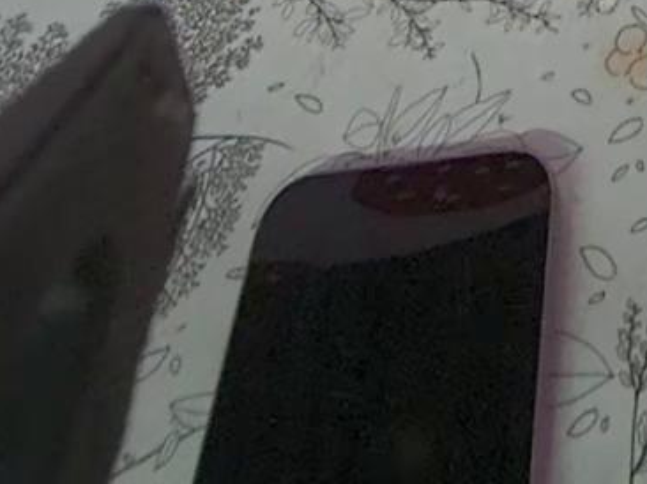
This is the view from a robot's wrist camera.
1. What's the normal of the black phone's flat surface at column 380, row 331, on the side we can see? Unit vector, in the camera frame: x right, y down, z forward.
(-0.36, -0.32, -0.88)
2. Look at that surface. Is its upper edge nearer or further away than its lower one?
Further away.
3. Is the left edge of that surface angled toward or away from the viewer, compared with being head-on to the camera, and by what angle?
Away by 20 degrees.
